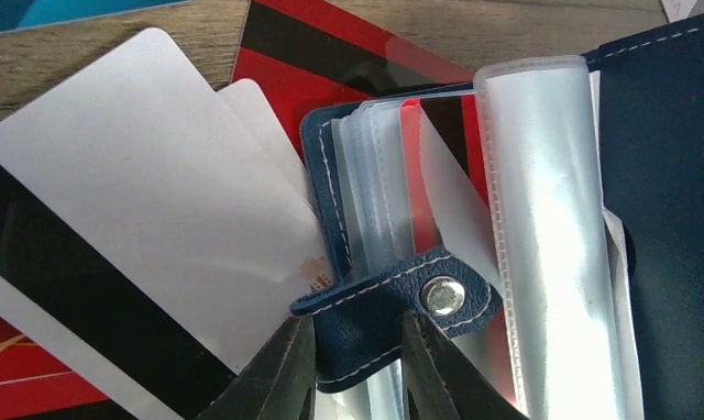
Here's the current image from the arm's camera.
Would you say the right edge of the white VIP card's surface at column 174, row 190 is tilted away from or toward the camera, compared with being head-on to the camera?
Away from the camera.

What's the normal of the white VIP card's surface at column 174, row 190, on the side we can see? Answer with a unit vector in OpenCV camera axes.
x=0.51, y=0.09, z=-0.86

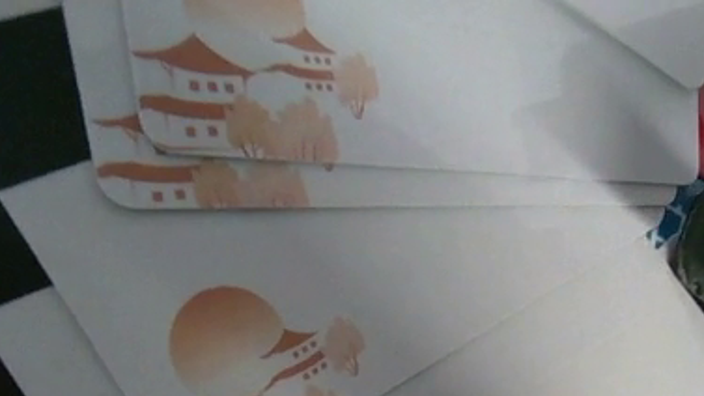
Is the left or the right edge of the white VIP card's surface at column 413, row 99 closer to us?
The left edge.

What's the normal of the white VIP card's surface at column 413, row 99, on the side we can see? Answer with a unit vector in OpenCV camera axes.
x=0.45, y=-0.02, z=-0.89

